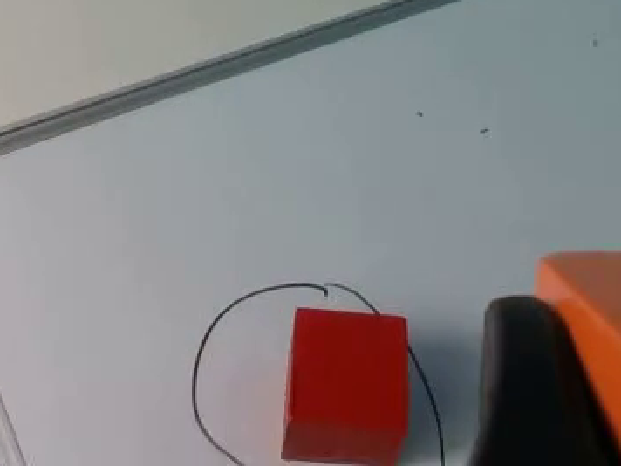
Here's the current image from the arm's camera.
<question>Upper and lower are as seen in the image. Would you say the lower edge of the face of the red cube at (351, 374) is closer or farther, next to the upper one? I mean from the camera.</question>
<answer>Closer.</answer>
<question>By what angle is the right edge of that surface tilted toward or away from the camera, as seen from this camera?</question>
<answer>Away by 5°.</answer>
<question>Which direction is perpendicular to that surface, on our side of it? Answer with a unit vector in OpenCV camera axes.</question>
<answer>[0.06, -0.50, -0.86]</answer>
